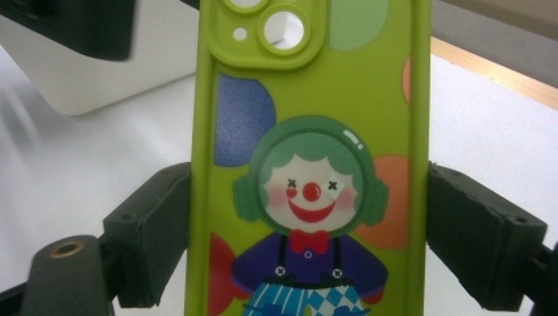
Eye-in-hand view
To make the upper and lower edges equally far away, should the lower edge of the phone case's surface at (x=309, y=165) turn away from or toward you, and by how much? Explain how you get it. Normal (right, down, forward): (-0.05, -0.02, -1.00)
Result: 0 degrees.
